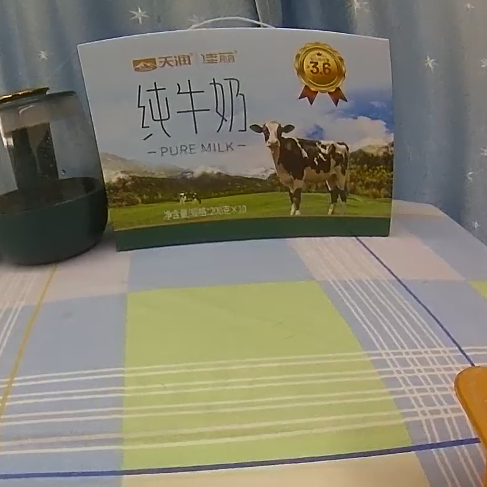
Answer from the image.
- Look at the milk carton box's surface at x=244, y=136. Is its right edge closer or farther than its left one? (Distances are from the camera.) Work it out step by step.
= Normal (right, down, forward): [0.17, 0.32, -0.93]
Result: farther
